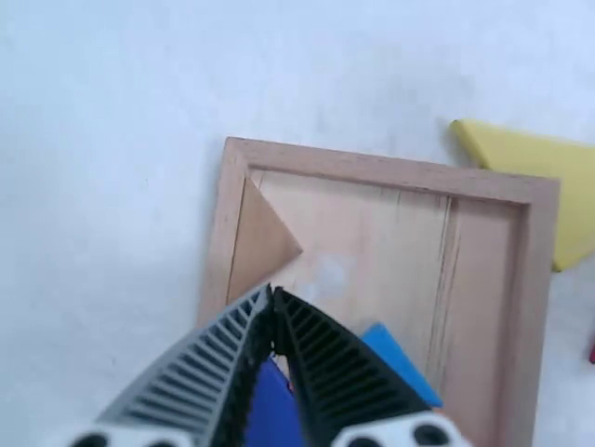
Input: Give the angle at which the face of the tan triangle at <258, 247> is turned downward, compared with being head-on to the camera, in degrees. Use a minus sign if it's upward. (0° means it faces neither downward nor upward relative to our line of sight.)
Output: -3
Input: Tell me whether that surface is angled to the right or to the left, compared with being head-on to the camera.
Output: Left.
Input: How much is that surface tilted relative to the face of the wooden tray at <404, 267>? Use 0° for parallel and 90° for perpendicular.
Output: 1°.
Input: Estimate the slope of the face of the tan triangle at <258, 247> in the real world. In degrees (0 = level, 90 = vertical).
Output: 1°.
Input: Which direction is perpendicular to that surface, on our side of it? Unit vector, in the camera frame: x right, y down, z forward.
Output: (-0.09, -0.10, -0.99)
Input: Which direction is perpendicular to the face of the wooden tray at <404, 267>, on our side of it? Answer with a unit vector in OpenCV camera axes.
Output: (-0.10, -0.09, -0.99)
